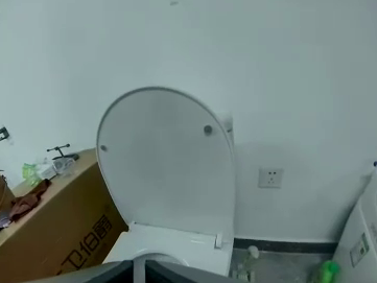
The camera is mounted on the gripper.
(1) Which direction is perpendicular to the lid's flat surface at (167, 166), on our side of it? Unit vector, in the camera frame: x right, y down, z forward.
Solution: x=-0.24, y=0.28, z=-0.93
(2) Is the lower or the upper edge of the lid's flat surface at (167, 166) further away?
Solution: Lower.
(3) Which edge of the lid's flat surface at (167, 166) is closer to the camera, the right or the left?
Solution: Right.
